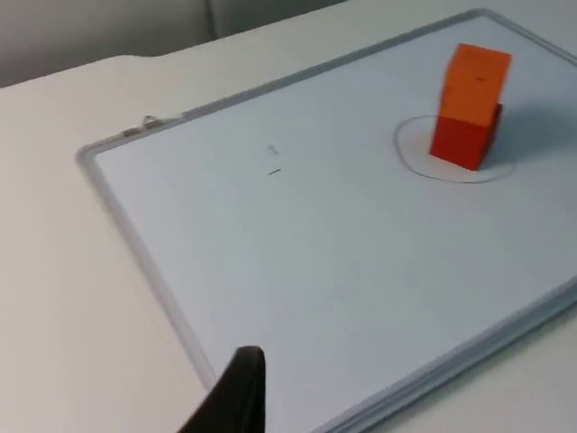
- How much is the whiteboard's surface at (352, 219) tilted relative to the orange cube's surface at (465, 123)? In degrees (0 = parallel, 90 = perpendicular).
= 88 deg.
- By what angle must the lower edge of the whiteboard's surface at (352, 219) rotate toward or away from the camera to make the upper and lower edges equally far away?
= Turn it 43 deg away from the camera.
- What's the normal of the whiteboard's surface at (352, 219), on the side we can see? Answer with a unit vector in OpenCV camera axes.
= [-0.02, -0.69, -0.73]
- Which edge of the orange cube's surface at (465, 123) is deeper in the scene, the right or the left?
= The left edge.
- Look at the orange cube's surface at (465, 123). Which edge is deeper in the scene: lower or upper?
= The lower edge.
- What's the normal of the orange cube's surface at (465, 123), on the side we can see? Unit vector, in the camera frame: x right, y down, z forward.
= [-0.52, 0.66, -0.55]
